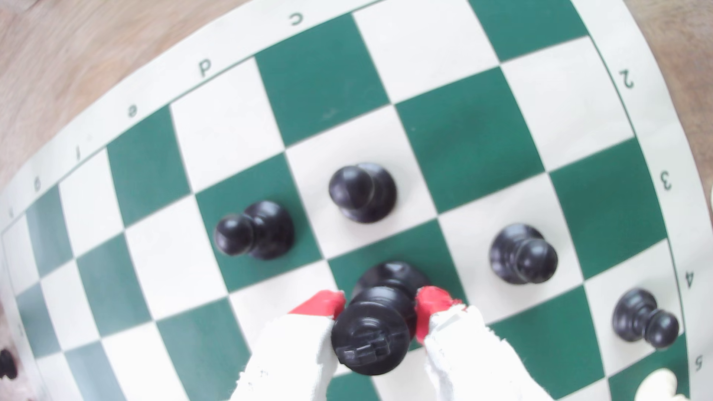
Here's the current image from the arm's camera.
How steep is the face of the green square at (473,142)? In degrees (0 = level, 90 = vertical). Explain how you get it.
Normal (right, down, forward): (-0.18, -0.02, -0.98)
Up: (-0.18, -0.03, -0.98)
Result: 0 deg
